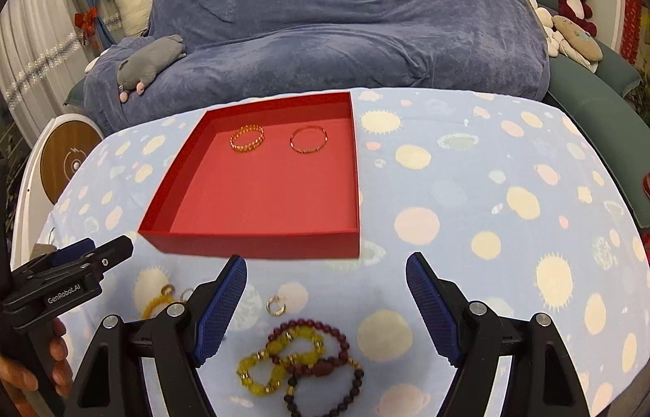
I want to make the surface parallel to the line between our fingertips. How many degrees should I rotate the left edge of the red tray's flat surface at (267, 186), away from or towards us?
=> Turn it towards us by 7 degrees.
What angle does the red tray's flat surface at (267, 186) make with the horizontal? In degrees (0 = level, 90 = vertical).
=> 1 degree.
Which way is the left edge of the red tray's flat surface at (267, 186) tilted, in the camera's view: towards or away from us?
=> Away.
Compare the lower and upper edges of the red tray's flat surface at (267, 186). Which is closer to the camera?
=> Lower.
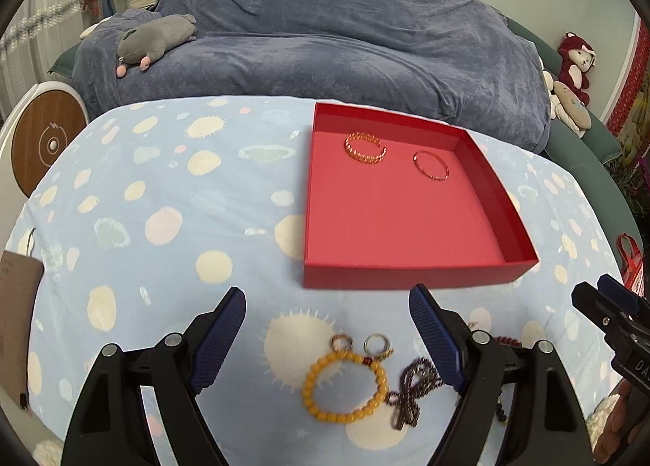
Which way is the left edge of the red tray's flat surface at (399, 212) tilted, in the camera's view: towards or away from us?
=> Towards.
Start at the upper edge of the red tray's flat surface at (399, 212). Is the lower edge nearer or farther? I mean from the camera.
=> Nearer.
